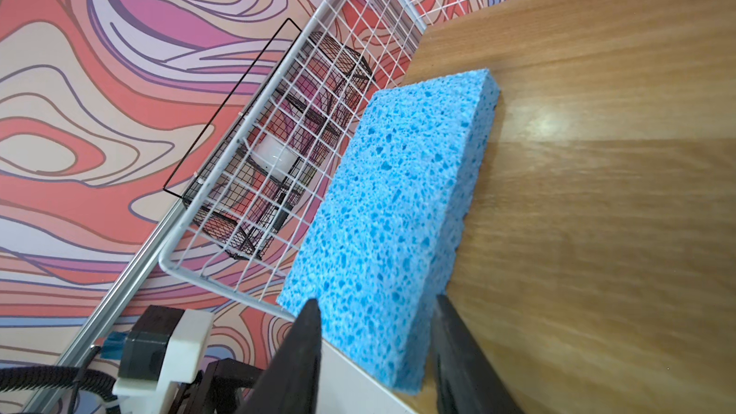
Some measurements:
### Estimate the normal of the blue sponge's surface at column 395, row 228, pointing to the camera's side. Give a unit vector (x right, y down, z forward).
x=-0.63, y=-0.43, z=-0.65

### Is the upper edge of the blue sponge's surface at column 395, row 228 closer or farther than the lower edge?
farther

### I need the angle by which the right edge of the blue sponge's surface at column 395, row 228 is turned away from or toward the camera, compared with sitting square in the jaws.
39 degrees toward

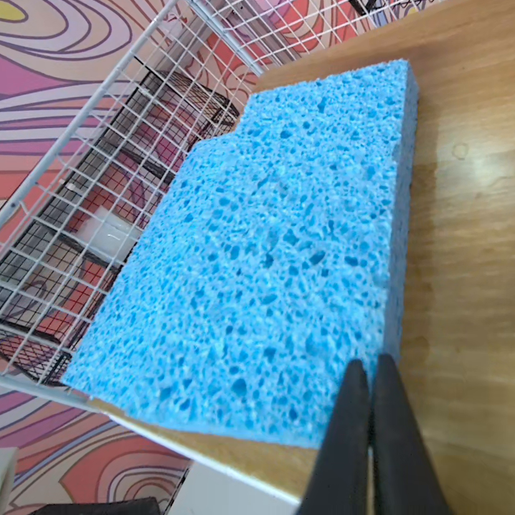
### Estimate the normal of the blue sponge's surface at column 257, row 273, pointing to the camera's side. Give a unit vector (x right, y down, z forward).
x=-0.66, y=-0.44, z=-0.61

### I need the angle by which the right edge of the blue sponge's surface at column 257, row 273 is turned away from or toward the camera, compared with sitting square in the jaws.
31 degrees toward

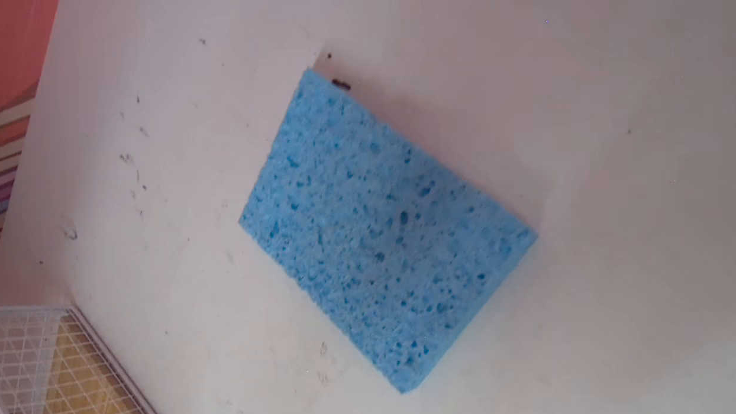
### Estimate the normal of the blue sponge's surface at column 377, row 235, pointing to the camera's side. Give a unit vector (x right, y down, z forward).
x=-0.51, y=-0.14, z=-0.85

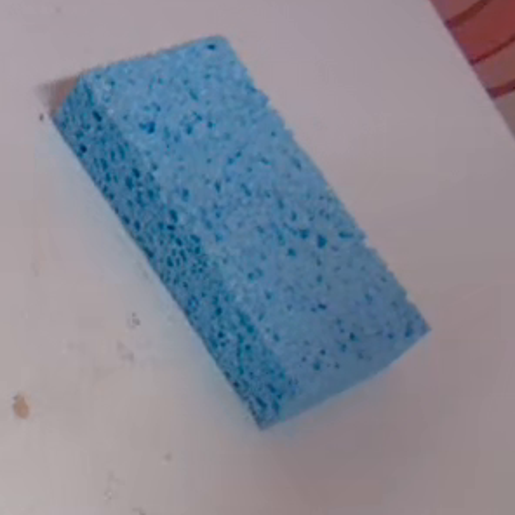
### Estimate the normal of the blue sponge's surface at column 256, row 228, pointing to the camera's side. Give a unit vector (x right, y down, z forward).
x=0.62, y=-0.62, z=-0.48

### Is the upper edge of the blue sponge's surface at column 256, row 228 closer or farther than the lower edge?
farther

